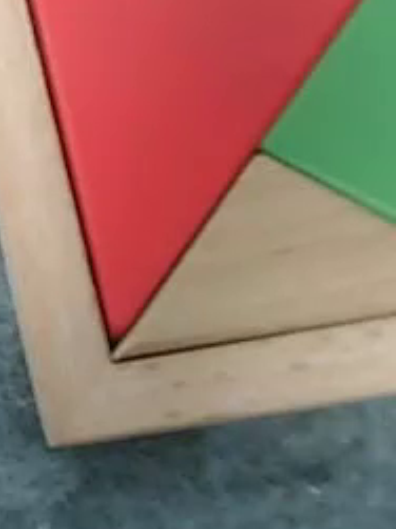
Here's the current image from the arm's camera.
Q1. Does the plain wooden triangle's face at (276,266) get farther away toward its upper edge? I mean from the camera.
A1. Yes.

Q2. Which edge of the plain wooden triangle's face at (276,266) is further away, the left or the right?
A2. Right.

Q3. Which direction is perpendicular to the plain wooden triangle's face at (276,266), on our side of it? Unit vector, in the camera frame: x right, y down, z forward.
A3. (0.18, -0.18, -0.97)

